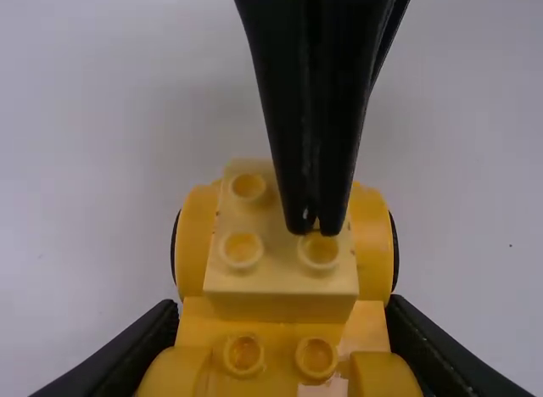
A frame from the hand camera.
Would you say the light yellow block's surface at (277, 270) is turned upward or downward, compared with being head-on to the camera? upward
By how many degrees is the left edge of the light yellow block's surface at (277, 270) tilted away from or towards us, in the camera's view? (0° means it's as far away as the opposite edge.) away from us by 3°
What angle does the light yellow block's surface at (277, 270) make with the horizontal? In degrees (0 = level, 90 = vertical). 6°
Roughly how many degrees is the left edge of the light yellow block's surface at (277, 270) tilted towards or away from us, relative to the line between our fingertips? away from us by 2°
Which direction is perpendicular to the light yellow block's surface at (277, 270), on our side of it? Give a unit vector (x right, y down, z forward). x=-0.06, y=-0.47, z=-0.88
